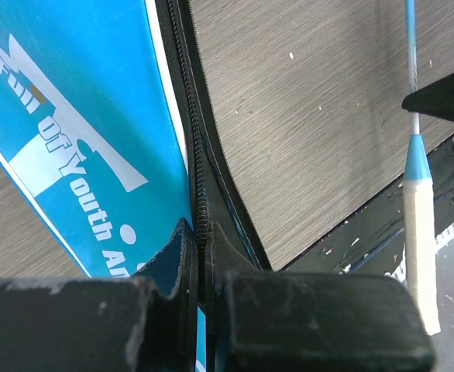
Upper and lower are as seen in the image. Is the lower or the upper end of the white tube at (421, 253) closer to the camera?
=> the upper end
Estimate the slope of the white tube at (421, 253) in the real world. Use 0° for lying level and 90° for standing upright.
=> 3°
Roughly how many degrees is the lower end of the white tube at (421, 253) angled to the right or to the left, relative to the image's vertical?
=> to the right by 4°
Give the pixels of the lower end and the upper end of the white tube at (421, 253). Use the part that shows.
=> (426, 334) and (415, 179)
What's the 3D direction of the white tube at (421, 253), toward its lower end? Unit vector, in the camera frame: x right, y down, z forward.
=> x=0.18, y=0.97, z=0.18
